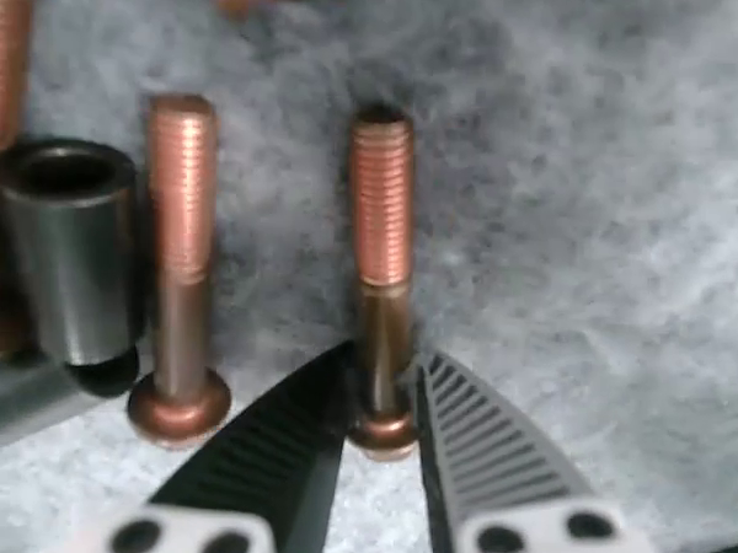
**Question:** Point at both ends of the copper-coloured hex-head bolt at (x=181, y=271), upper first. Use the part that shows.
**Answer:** (x=185, y=94) and (x=177, y=448)

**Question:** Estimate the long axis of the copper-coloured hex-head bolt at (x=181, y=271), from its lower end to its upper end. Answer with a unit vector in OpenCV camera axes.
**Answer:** (0.20, -0.79, -0.57)

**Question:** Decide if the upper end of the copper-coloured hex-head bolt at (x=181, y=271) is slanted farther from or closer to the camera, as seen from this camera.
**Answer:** closer to the camera

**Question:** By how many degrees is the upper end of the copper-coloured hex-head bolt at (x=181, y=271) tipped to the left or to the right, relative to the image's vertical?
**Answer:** 1° to the right

